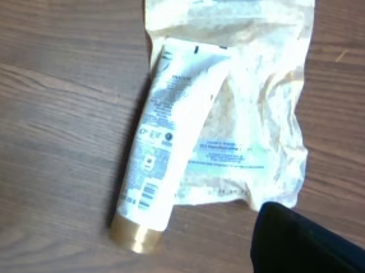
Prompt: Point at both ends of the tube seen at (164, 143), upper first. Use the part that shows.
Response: (198, 40) and (128, 249)

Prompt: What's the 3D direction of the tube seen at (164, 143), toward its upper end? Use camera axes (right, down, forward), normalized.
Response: [0.31, -0.93, 0.19]

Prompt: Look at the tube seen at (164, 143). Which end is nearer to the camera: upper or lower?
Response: Lower.

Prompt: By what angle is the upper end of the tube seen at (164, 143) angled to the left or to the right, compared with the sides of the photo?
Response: 18° right.

